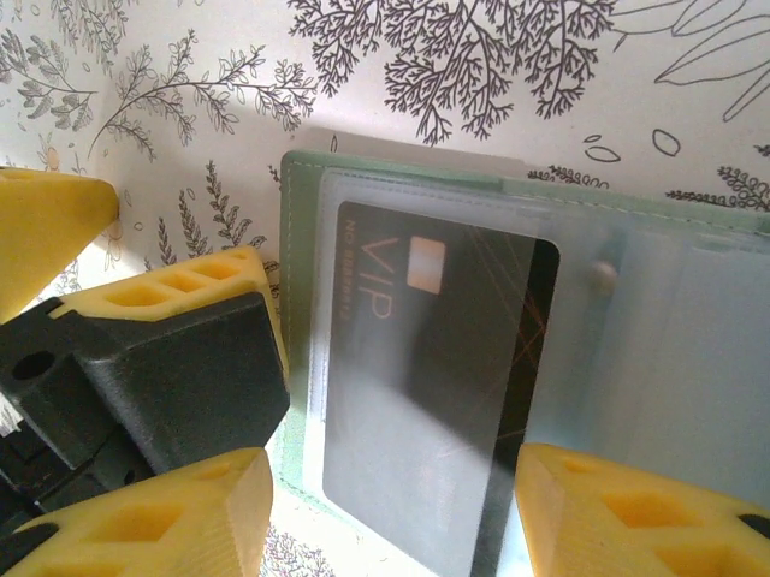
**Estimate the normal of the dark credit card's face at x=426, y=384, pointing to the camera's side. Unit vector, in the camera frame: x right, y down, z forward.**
[-0.58, 0.22, -0.79]

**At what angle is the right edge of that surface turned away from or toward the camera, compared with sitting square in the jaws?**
35° toward.

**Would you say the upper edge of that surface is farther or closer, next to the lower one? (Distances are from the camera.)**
Closer.

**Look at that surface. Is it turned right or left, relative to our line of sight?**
Left.

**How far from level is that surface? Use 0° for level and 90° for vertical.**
3°.

